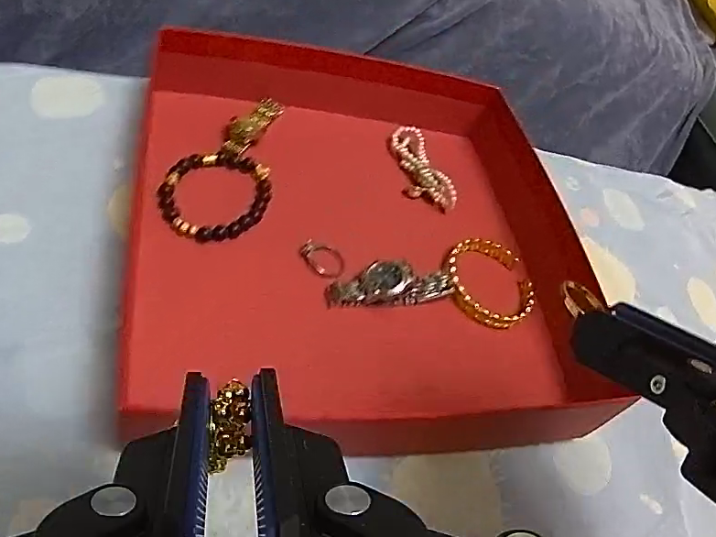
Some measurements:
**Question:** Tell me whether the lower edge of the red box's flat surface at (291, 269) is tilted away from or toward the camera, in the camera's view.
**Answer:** toward the camera

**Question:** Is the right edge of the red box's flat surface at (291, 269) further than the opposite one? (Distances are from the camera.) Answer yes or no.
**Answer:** yes

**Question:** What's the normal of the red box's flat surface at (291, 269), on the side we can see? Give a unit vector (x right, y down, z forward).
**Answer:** [0.34, -0.57, -0.74]

